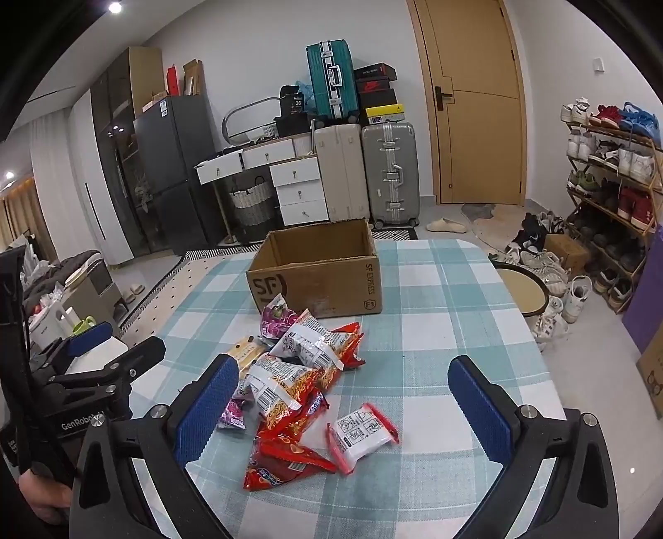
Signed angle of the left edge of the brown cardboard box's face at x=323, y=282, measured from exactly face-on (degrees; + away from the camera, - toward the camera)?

8

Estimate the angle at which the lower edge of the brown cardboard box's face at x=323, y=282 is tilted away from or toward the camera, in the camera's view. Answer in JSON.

{"direction": "away", "degrees": 33}

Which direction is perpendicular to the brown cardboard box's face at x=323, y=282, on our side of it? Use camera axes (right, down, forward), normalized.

(-0.09, 0.50, -0.86)

